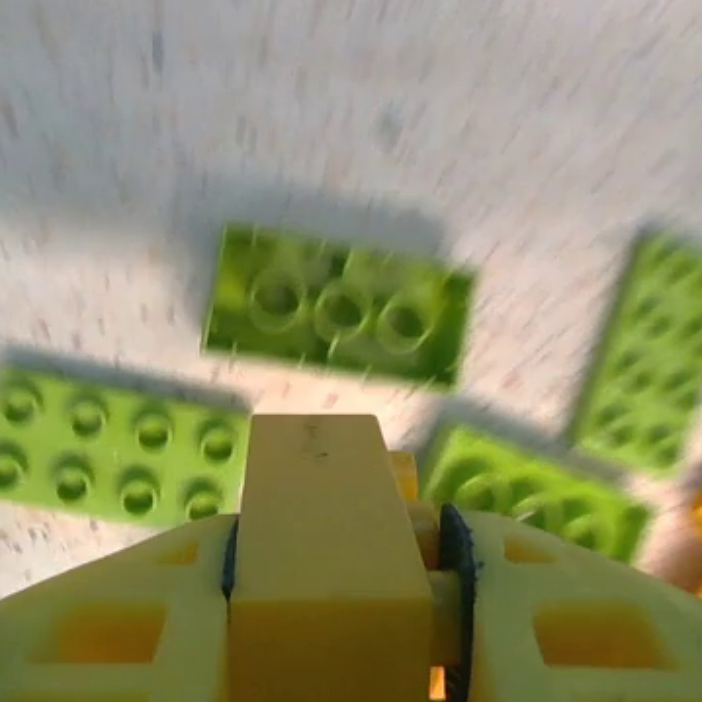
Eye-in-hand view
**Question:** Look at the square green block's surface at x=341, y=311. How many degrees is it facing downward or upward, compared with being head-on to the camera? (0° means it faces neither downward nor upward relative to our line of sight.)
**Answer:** 4° down

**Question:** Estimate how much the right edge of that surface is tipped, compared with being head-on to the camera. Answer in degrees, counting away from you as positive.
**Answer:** 10

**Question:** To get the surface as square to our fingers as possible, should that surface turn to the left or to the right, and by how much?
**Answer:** turn it 12° left

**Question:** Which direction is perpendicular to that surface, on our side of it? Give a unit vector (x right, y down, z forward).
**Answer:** (0.18, 0.12, -0.98)

